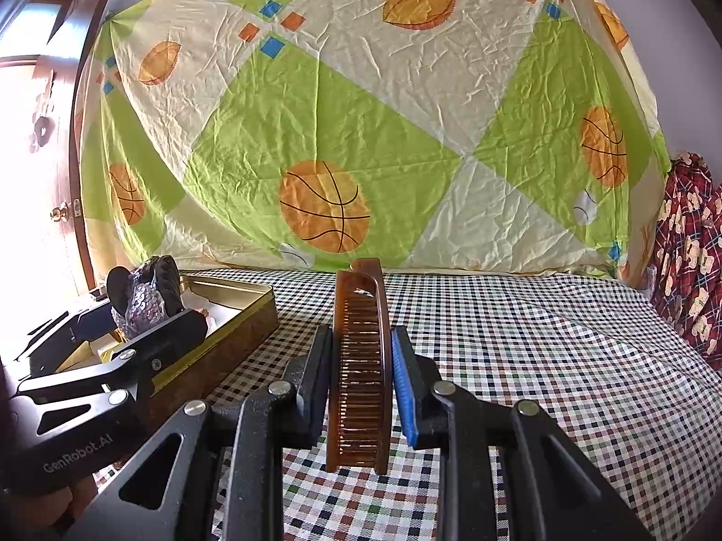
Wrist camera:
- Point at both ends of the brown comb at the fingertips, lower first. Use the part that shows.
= (360, 474) and (359, 258)
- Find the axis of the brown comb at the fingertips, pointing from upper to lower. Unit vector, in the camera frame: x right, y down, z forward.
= [0.01, 0.82, -0.57]
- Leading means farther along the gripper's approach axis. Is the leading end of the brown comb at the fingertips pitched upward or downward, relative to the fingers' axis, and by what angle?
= upward by 39°
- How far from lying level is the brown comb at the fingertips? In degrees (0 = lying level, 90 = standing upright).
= 35°
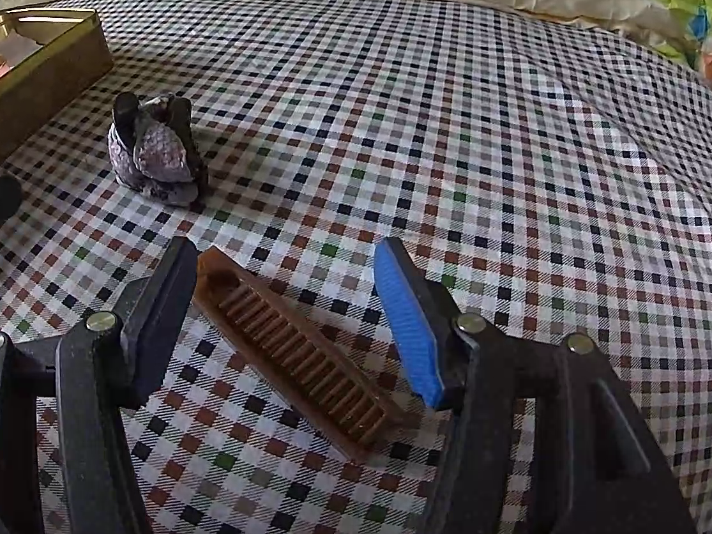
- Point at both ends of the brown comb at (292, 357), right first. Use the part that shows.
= (394, 447) and (199, 256)
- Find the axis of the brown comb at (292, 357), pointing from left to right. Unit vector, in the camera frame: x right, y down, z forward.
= [0.74, 0.61, -0.29]
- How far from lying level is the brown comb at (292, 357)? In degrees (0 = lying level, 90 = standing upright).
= 0°
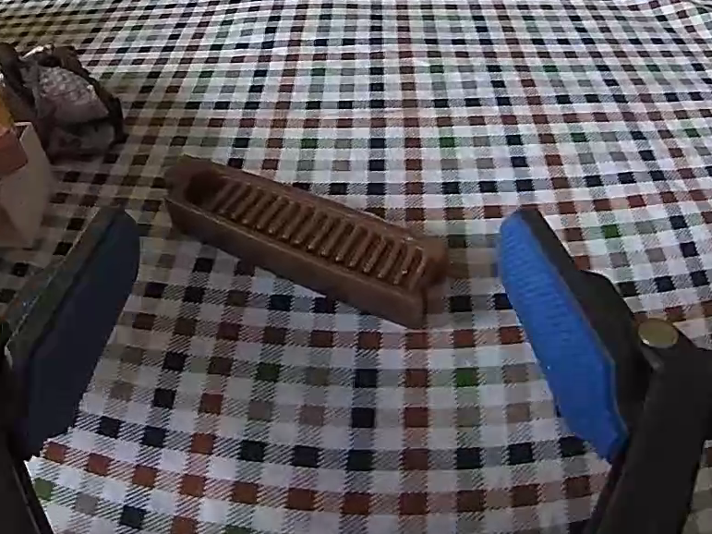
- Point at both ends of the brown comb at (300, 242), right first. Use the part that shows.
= (442, 296) and (160, 179)
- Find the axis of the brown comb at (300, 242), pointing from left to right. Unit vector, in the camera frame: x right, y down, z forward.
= [0.88, 0.36, -0.30]
